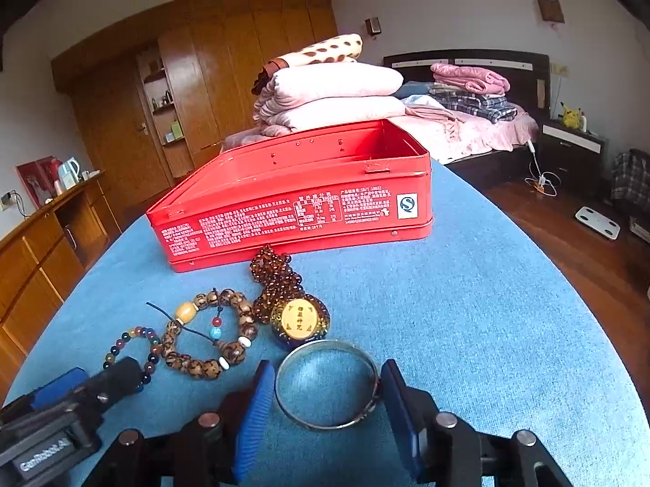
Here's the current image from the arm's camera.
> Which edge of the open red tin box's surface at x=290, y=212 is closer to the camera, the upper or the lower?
the upper edge
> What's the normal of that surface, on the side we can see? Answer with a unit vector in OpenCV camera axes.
(-0.06, 0.51, -0.86)
